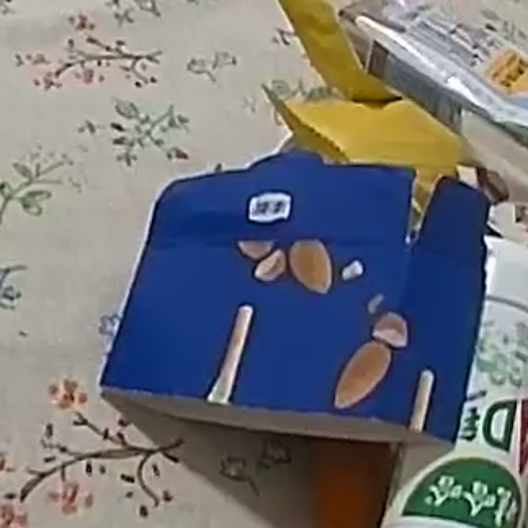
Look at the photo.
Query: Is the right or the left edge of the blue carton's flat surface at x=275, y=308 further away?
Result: left
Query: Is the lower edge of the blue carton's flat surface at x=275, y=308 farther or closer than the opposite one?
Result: closer
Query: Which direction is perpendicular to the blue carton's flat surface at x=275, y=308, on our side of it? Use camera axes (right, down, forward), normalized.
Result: (-0.48, -0.44, -0.76)
